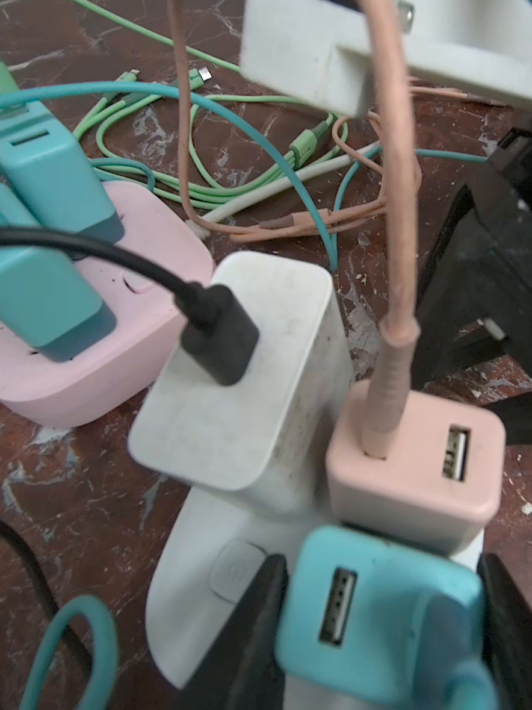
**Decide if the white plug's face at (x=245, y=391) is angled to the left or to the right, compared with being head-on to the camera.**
to the left

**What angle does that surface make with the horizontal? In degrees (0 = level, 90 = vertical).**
6°

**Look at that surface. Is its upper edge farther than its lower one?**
yes

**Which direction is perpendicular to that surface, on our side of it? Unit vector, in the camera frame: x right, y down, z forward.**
[-0.28, -0.44, -0.85]

